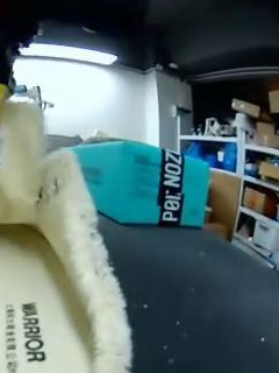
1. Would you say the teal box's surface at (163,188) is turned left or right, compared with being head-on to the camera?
right
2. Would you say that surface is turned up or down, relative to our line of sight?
down
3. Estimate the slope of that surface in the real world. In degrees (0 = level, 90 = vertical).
89°
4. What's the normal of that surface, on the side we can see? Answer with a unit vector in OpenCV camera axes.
x=0.55, y=0.13, z=-0.83
